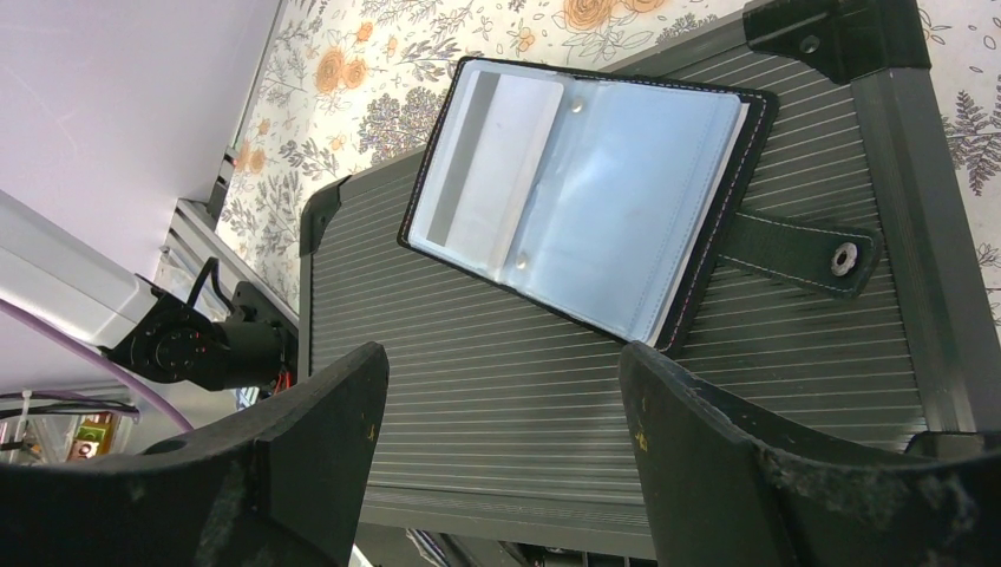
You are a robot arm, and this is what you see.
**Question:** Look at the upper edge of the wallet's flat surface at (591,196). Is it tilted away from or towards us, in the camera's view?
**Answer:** away

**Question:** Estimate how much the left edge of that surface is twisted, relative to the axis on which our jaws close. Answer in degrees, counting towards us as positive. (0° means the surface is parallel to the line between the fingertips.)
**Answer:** -32

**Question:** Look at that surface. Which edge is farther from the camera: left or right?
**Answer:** left

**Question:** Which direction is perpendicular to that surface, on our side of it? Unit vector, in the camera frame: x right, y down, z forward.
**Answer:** x=-0.55, y=-0.09, z=-0.83

